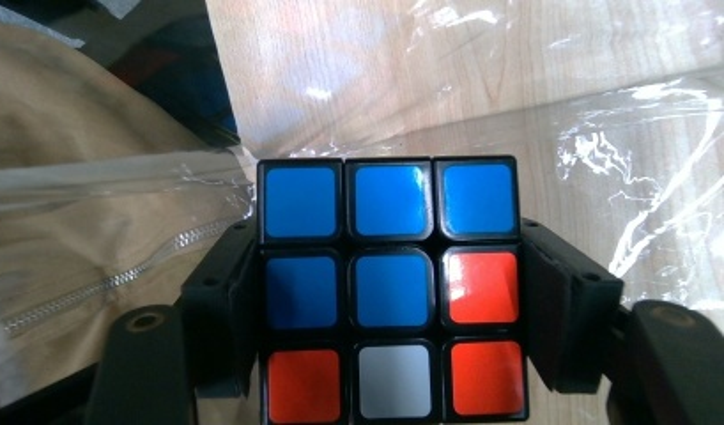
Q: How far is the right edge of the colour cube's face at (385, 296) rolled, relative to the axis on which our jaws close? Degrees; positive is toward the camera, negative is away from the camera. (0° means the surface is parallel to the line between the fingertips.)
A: 0
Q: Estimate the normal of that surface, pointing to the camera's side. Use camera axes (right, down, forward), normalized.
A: x=0.05, y=-0.12, z=-0.99
